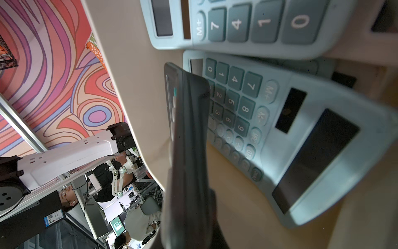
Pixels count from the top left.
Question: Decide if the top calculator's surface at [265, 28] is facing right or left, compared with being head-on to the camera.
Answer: Left

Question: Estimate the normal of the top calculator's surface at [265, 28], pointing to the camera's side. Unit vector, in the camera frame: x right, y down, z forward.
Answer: [-0.62, 0.45, -0.64]

